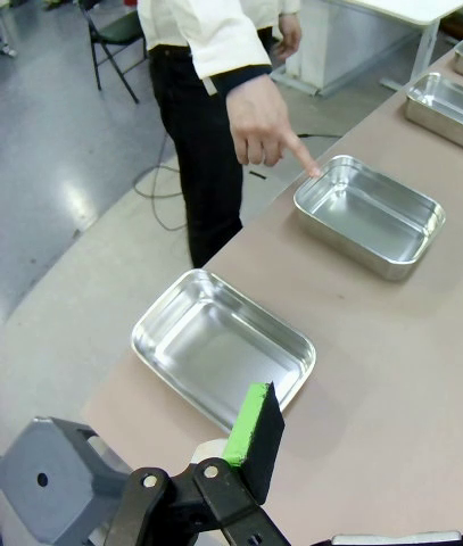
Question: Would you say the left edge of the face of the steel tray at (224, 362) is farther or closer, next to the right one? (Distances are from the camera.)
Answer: farther

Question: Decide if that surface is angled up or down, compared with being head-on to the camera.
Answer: up

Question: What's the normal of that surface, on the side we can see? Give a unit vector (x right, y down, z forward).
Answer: x=-0.13, y=-0.53, z=-0.84

